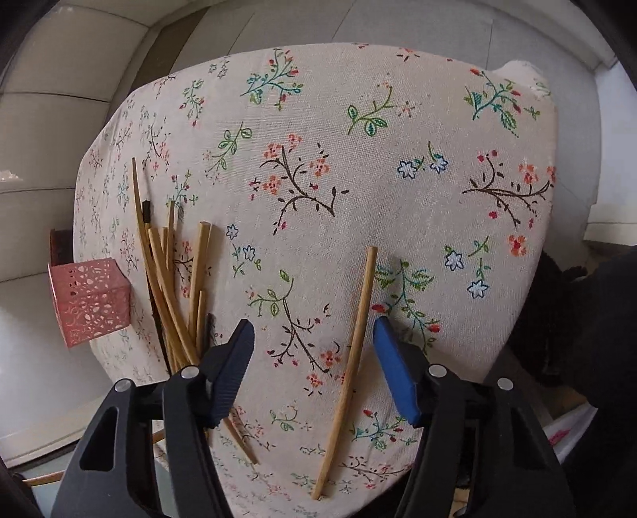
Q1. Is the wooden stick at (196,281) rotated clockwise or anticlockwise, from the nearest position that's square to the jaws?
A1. Clockwise.

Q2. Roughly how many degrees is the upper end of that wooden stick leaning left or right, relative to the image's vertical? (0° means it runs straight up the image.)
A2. 8° right.

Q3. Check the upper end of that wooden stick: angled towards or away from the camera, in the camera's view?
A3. Towards.

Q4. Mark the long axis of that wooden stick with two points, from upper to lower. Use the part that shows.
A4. (206,222) and (190,340)

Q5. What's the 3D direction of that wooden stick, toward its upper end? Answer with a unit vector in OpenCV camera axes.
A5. (0.31, -0.92, -0.25)

